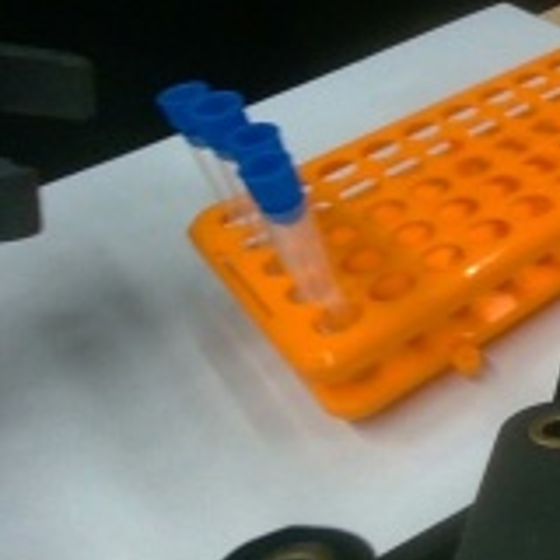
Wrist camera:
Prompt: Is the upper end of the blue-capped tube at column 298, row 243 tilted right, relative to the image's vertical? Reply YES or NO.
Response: NO

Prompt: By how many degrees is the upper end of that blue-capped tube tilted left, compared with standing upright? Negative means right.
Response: -1

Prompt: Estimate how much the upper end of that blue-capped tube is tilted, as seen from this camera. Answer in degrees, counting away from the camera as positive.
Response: -43

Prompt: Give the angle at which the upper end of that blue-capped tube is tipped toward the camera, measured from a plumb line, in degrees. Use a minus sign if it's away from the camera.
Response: 8

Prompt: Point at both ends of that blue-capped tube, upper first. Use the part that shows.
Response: column 259, row 153 and column 336, row 329

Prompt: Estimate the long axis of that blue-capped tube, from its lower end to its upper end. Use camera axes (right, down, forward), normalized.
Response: (-0.29, -0.66, -0.70)

